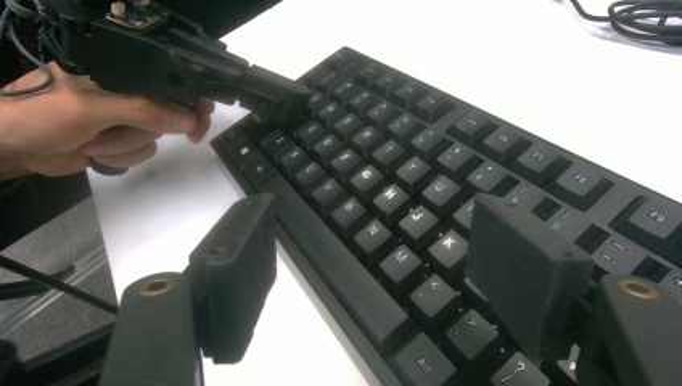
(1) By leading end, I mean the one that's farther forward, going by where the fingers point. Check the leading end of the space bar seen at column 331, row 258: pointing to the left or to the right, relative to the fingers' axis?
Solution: Left
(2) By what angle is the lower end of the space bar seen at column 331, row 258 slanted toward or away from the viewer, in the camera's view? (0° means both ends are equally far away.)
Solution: 36° toward
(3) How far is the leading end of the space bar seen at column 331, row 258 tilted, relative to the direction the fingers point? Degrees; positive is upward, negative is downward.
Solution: 21
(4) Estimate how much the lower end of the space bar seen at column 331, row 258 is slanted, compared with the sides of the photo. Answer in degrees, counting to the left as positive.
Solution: -39
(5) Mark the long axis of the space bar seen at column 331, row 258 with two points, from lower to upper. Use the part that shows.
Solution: column 399, row 341 and column 267, row 181
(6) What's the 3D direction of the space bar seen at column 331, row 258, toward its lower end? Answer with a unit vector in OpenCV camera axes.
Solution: x=0.55, y=0.53, z=-0.64
